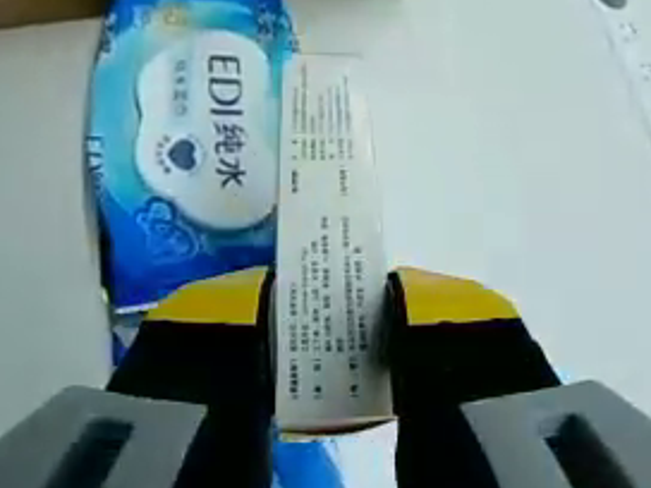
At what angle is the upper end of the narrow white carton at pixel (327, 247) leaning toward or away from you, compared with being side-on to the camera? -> away from me by 27°
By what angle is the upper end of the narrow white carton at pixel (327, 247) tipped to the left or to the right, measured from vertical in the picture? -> to the left by 1°
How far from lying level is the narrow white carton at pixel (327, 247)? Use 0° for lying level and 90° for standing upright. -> 13°
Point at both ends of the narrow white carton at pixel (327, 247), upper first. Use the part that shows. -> (325, 58) and (329, 434)
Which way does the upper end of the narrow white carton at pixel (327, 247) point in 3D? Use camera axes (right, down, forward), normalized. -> [-0.01, -0.92, 0.39]
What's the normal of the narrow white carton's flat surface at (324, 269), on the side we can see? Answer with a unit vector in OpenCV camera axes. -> [0.05, -0.39, -0.92]
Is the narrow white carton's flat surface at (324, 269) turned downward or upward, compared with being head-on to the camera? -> upward
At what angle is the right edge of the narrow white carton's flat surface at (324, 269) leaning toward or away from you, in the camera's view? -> away from me by 3°
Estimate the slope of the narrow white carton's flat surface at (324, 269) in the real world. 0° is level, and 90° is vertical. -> 14°
